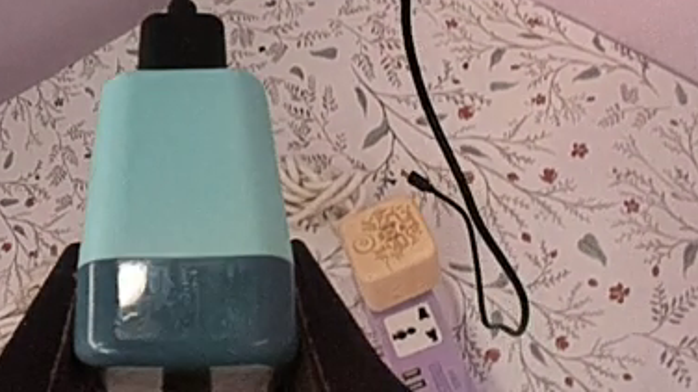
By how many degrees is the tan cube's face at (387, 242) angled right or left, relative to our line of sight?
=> left by 8 degrees
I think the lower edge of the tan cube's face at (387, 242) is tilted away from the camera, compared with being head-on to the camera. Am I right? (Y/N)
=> N
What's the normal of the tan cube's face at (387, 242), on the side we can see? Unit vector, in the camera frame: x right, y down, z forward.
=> [-0.17, -0.52, -0.84]
